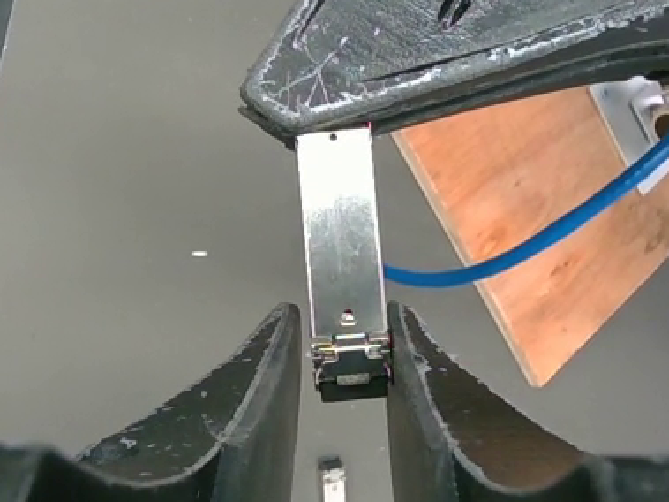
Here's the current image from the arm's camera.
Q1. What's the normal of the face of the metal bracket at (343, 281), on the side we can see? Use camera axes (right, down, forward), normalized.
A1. (0.00, 0.00, -1.00)

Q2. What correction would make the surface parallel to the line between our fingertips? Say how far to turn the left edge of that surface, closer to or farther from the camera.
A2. turn it 1 degree farther from the camera

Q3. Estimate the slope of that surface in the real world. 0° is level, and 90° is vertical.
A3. 26 degrees

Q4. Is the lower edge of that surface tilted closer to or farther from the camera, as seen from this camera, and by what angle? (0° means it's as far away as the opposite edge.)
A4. 2 degrees farther from the camera

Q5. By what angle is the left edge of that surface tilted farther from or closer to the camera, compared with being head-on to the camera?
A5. 1 degree closer to the camera

